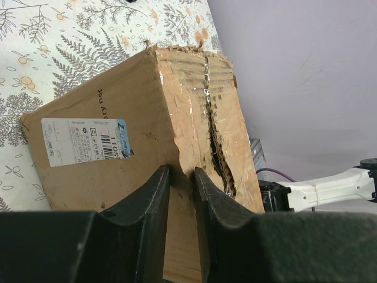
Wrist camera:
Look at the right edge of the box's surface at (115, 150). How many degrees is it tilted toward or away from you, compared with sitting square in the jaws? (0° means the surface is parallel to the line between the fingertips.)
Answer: 34° toward me
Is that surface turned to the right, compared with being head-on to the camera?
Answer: no
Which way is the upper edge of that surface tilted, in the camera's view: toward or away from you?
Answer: toward me
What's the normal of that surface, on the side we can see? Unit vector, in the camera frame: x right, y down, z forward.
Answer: [-0.55, 0.24, -0.80]
